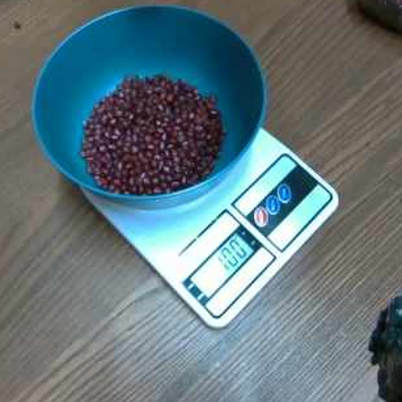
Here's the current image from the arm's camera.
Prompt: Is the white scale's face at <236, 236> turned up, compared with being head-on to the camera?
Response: yes

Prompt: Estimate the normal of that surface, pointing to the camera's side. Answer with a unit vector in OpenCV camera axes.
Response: [0.05, -0.31, -0.95]

